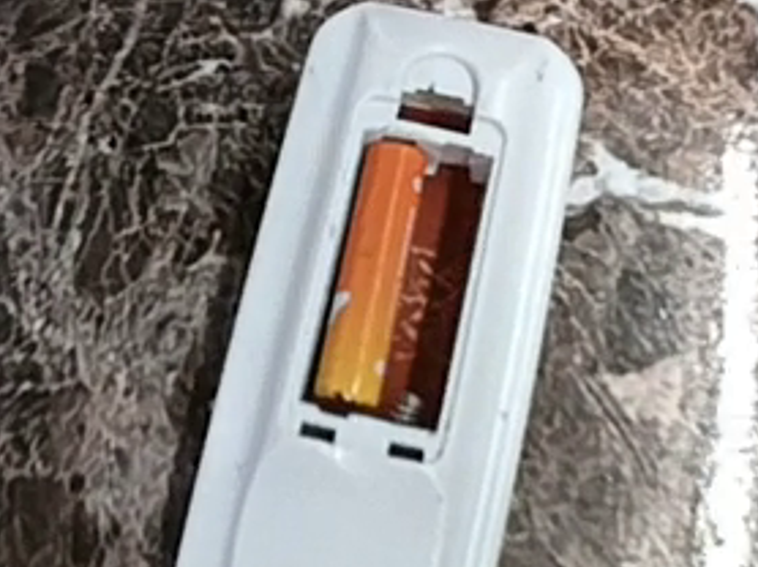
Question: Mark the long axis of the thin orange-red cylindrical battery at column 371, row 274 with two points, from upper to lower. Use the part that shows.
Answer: column 398, row 142 and column 344, row 407

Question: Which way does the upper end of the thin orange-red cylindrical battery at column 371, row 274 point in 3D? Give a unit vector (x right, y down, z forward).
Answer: (0.19, -0.95, 0.24)

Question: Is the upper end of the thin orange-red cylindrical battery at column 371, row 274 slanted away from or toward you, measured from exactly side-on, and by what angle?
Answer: 15 degrees away from me

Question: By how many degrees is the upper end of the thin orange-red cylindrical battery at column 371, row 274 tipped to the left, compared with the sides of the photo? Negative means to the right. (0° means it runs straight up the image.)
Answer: -12

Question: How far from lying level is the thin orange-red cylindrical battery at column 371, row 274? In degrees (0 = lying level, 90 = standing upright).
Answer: 0 degrees

